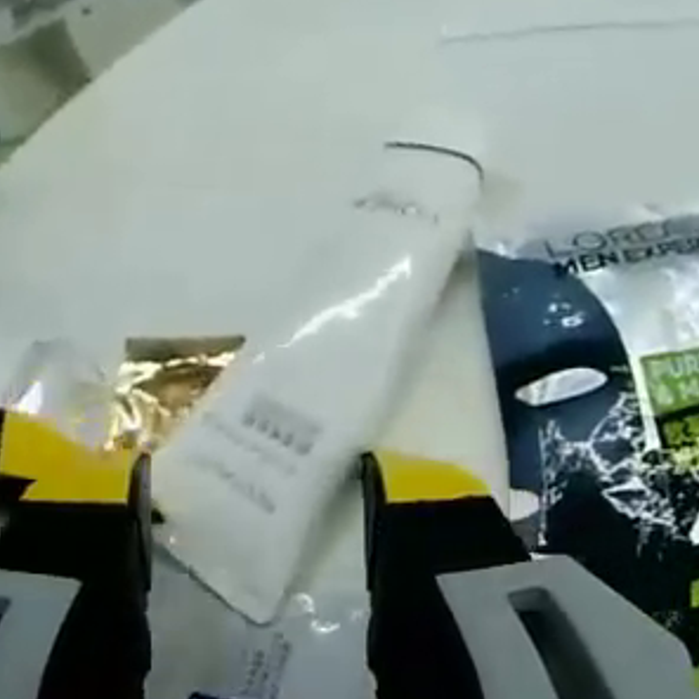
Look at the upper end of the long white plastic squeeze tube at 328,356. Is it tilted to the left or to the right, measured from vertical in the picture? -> right
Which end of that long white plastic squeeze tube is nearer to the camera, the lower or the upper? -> lower
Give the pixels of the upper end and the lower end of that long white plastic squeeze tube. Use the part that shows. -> 454,117 and 182,580
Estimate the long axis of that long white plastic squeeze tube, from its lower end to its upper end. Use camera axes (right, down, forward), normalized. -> x=0.46, y=-0.83, z=0.32
